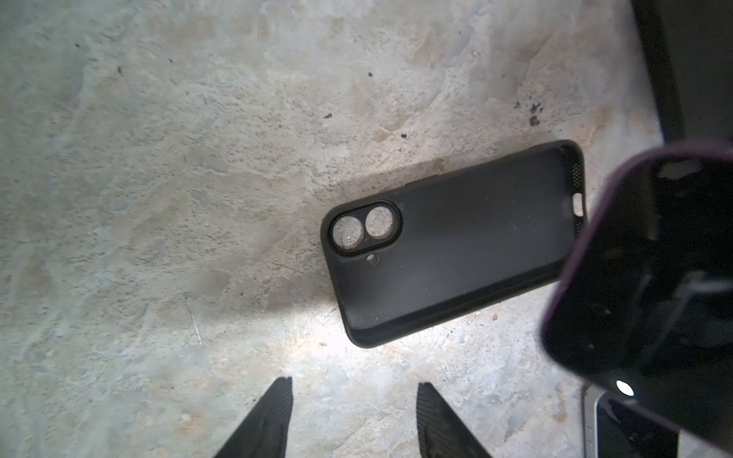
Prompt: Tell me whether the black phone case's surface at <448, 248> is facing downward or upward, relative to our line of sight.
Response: Downward.

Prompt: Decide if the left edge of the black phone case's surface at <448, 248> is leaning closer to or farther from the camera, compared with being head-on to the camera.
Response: Closer to the camera.

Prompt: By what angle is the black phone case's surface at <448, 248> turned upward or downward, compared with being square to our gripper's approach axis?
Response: Upward by 17 degrees.

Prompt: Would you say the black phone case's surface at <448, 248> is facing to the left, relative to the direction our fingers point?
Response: Nope.

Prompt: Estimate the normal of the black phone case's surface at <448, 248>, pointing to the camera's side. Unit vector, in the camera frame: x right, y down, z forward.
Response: (0.20, 0.12, -0.97)

